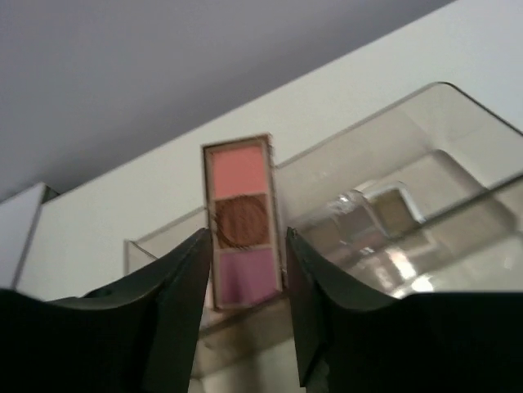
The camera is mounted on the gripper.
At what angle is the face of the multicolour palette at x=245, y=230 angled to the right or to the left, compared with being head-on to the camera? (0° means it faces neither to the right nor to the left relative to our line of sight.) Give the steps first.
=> Normal (right, down, forward): (-0.26, -0.21, -0.94)
Result: 18 deg left
